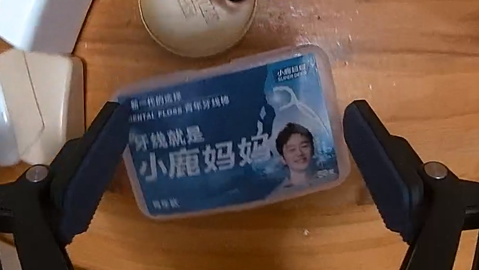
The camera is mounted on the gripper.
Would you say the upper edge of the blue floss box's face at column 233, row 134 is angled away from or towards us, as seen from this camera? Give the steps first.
Normal (right, down, forward): (-0.02, 0.21, -0.98)
Result: Towards
